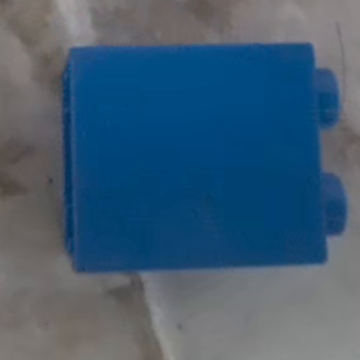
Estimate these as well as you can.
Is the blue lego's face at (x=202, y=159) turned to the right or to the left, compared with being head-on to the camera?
To the right.

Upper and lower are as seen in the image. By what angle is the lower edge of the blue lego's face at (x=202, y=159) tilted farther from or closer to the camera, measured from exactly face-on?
0 deg.

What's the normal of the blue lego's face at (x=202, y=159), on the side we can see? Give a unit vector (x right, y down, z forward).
[0.17, 0.02, -0.98]

